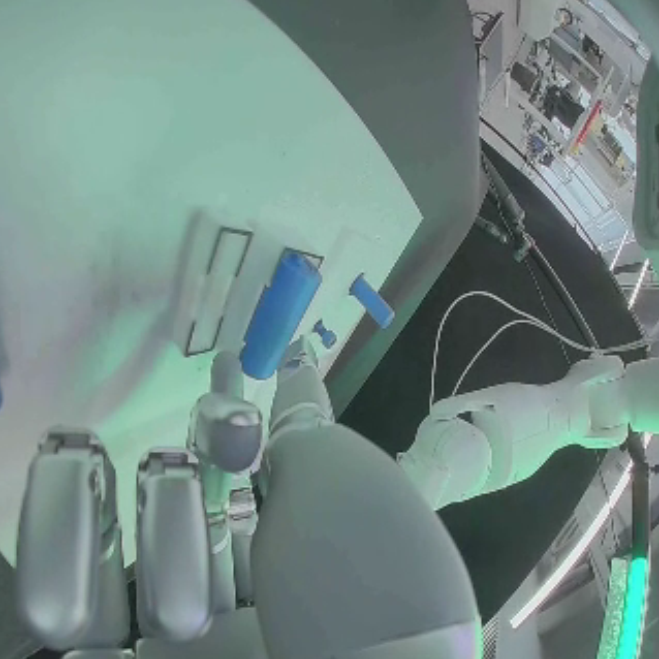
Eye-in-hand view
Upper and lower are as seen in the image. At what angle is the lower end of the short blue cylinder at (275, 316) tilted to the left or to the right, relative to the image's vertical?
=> left by 27 deg
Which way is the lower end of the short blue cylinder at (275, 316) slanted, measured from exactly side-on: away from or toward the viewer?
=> away
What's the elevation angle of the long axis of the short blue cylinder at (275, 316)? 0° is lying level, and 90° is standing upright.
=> 0 deg
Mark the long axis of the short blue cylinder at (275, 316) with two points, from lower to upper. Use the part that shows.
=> (247, 374) and (306, 258)
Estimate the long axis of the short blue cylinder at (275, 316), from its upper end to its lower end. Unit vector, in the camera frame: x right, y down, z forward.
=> [-0.58, 0.77, 0.26]
